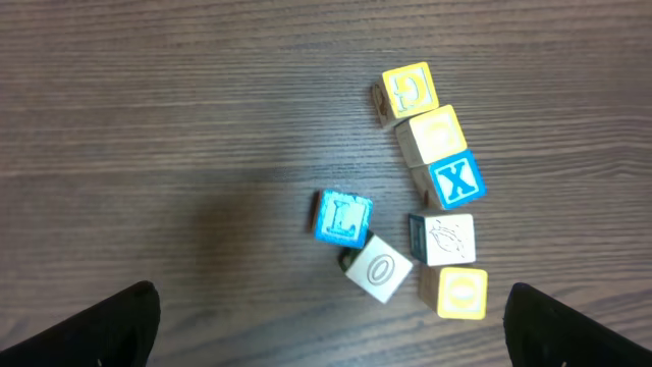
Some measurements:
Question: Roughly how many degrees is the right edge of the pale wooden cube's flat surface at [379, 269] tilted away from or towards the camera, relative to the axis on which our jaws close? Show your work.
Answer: Normal (right, down, forward): x=0.09, y=-0.01, z=-1.00
Line between the fingertips: x=1.00, y=0.01, z=0.00
Result: away by 5°

